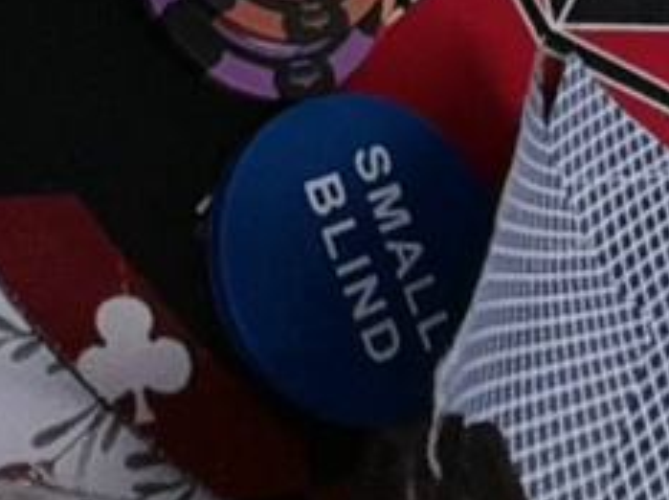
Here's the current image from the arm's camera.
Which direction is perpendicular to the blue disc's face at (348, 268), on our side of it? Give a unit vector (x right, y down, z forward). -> x=0.53, y=-0.13, z=-0.84
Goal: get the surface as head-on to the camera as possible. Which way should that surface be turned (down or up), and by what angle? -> Turn it 8° down.
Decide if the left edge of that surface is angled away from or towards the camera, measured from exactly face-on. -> Towards.
